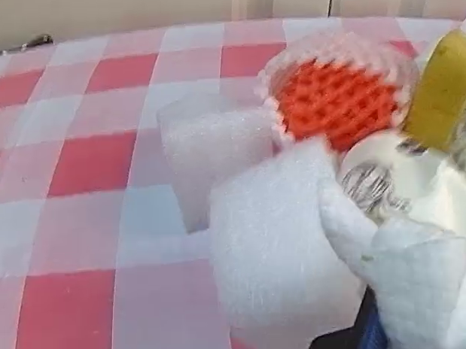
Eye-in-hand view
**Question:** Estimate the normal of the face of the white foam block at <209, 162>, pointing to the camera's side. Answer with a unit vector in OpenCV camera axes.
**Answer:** [0.13, 0.60, -0.79]

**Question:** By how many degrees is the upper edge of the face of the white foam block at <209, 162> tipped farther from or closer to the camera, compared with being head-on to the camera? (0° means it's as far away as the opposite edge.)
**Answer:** Closer by 36 degrees

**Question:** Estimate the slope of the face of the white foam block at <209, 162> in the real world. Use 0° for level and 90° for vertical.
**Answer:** 86 degrees

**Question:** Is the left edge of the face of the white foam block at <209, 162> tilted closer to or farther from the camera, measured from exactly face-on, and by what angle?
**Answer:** Closer by 6 degrees

